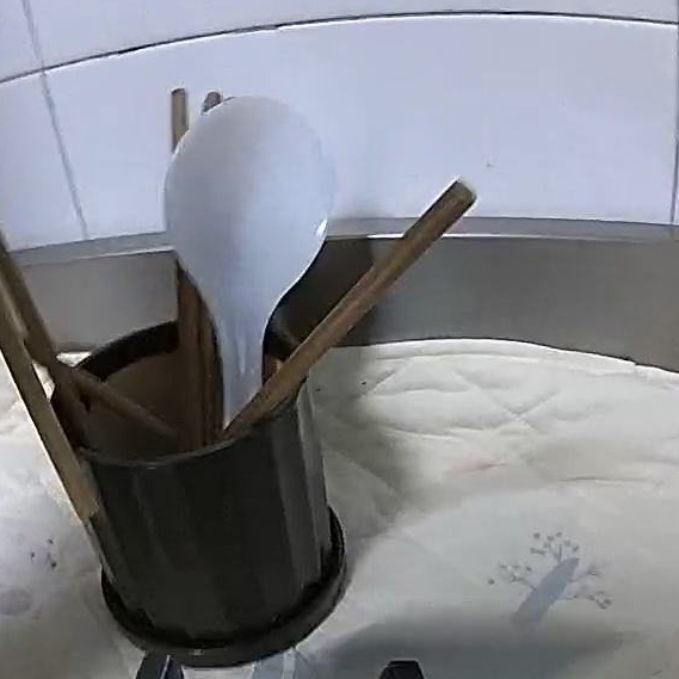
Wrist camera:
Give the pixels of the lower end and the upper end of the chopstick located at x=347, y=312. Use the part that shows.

x=227, y=439 and x=469, y=187

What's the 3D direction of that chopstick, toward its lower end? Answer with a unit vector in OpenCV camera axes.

[-0.57, 0.59, 0.57]

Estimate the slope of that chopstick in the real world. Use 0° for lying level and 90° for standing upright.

47 degrees.

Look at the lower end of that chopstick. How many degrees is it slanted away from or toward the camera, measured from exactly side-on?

Away by 35 degrees.

